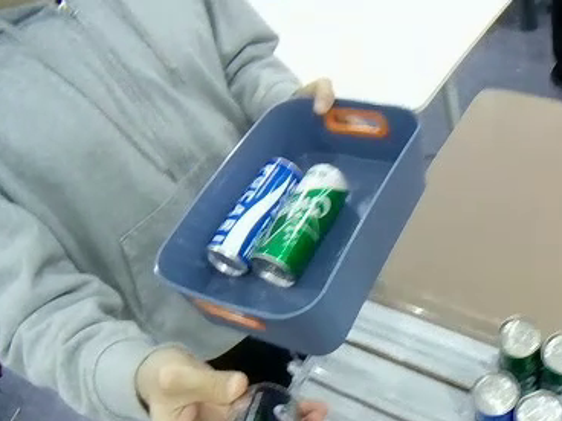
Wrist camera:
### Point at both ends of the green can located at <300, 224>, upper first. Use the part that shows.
<339, 170> and <263, 279>

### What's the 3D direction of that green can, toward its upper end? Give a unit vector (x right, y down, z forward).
[0.53, -0.74, 0.41]

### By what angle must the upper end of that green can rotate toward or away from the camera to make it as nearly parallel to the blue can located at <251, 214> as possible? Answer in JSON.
{"turn": "toward", "degrees": 4}

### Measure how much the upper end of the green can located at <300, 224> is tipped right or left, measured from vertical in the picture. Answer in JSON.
{"direction": "right", "degrees": 35}

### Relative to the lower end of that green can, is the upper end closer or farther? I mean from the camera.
farther

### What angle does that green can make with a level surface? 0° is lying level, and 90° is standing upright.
1°

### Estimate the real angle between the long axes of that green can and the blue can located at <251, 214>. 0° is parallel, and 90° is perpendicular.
4°

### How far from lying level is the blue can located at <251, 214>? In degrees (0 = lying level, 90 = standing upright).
4°

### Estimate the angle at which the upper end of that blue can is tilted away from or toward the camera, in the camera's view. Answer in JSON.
{"direction": "away", "degrees": 19}

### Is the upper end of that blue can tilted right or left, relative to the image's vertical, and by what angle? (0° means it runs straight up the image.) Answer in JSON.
{"direction": "right", "degrees": 35}

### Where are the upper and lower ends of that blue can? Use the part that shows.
<290, 161> and <215, 268>

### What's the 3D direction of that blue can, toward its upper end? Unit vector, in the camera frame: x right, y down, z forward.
[0.53, -0.77, 0.36]

